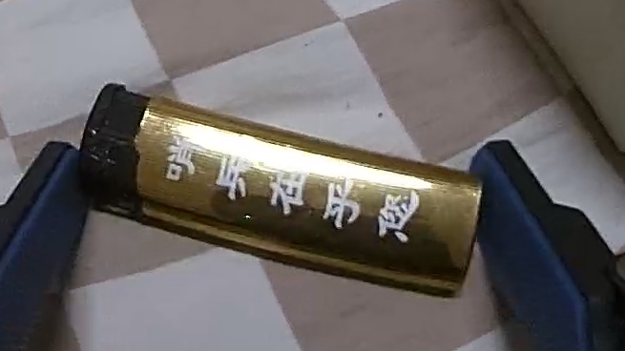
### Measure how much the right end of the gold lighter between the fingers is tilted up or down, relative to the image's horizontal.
15 degrees down

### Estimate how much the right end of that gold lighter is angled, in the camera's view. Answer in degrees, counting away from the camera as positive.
-6

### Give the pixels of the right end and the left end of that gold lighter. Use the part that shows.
(474, 241) and (81, 139)

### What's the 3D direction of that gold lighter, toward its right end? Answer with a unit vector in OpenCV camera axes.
x=0.97, y=0.24, z=-0.04

